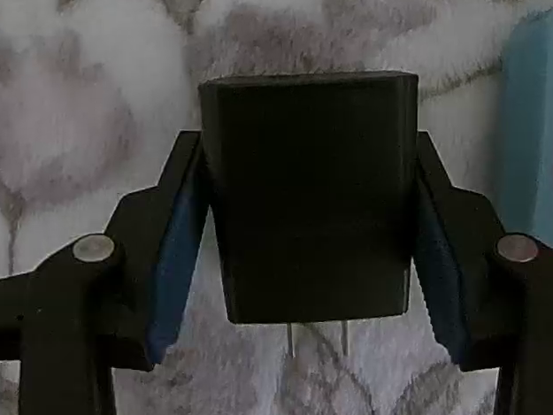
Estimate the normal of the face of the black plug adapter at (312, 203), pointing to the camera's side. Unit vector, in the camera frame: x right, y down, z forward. (-0.06, 0.40, -0.91)
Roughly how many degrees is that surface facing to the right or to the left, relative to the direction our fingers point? 2° left
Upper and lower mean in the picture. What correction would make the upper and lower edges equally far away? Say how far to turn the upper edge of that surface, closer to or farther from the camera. turn it 23° farther from the camera
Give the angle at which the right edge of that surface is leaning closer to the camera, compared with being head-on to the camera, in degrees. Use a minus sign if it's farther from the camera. 0
